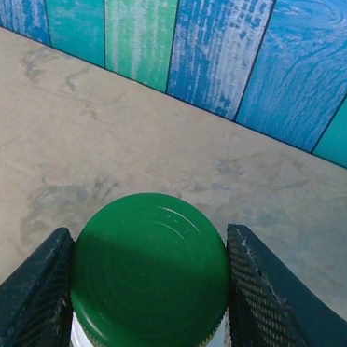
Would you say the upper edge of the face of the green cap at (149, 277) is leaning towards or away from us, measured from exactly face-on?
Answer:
away
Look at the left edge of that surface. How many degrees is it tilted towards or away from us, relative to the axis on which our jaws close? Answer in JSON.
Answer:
{"direction": "towards", "degrees": 2}
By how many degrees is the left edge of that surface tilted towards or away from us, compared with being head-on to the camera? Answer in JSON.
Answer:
{"direction": "towards", "degrees": 1}
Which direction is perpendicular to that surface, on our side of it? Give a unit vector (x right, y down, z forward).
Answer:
[0.08, -0.45, -0.89]
